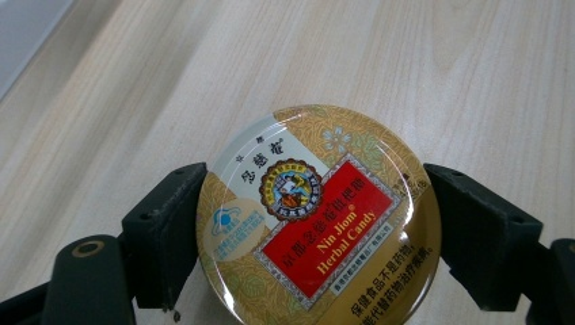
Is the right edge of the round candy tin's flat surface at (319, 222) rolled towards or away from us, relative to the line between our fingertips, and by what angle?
1° away from us
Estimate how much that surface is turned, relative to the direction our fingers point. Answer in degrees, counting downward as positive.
-32
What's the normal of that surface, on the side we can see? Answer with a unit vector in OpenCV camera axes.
[0.02, -0.25, -0.97]
